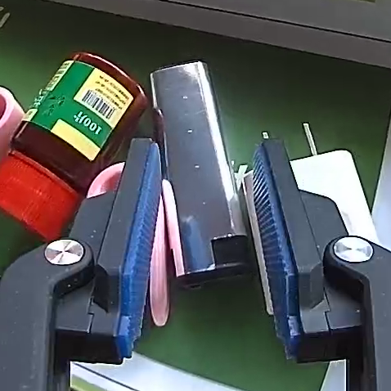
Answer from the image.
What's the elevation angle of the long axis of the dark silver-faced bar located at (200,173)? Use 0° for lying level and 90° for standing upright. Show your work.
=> Ends: upper (177,65); lower (224,280)
Axis, lower to upper (right, down, forward): x=-0.19, y=-0.91, z=0.37
Up: x=-0.13, y=-0.38, z=-0.92
Result: 2°
